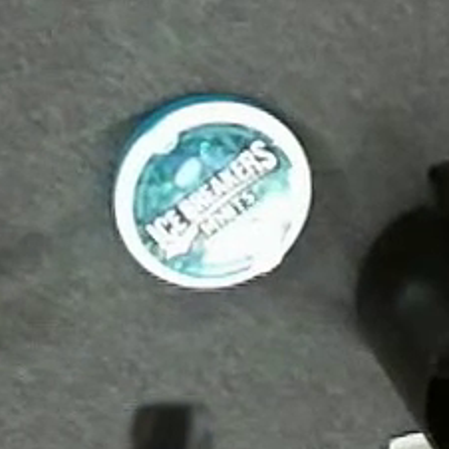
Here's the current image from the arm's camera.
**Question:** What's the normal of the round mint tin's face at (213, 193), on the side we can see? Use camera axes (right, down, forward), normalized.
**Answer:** x=0.17, y=0.39, z=-0.91

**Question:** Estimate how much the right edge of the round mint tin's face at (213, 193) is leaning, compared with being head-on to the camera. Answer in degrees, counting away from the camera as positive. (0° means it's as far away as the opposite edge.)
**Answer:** 10

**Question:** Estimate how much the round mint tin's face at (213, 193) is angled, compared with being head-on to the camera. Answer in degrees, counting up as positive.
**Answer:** -22

